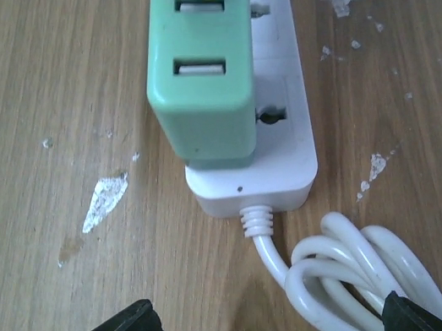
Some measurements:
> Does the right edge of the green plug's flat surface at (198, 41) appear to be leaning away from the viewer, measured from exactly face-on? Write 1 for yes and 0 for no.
0
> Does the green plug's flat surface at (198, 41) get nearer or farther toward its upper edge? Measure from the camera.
farther
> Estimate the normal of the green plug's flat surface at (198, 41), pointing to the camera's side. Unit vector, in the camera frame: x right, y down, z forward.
(-0.09, -0.31, -0.95)
